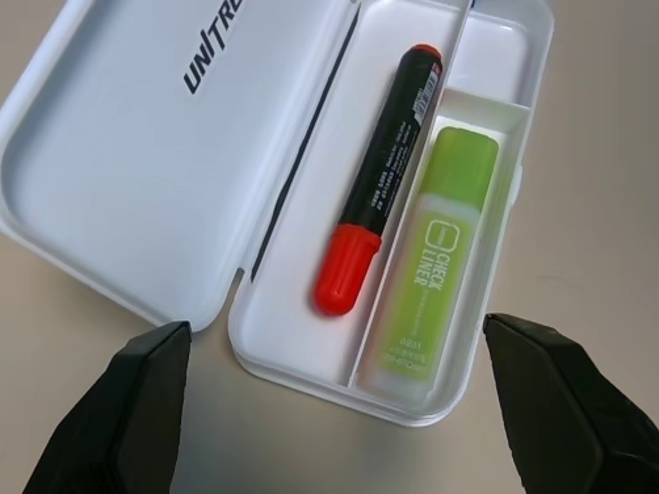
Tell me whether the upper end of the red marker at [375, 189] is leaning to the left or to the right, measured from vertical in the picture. Right
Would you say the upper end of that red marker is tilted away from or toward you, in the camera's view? Away
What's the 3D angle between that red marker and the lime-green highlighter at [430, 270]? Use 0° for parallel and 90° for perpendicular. 3 degrees
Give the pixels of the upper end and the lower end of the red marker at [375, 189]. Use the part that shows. [431, 46] and [325, 314]
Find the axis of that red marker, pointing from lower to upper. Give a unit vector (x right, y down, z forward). [0.34, -0.84, 0.41]
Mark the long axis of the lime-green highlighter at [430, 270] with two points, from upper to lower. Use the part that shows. [469, 130] and [393, 400]
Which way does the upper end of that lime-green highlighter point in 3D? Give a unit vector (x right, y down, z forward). [0.30, -0.86, 0.41]
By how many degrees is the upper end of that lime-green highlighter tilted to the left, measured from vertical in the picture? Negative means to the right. -16
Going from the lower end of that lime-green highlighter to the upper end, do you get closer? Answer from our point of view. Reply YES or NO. NO
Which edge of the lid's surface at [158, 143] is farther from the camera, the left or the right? Right
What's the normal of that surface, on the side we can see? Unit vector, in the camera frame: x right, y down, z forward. [0.86, 0.05, -0.51]
